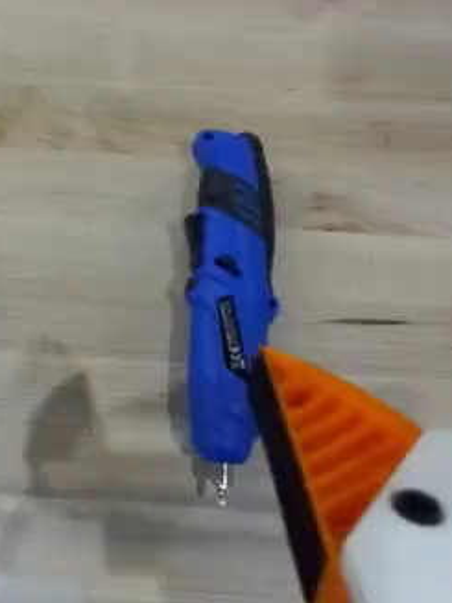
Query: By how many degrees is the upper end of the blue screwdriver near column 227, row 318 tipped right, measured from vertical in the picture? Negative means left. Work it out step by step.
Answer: Ends: upper column 240, row 131; lower column 214, row 503
Result: 4
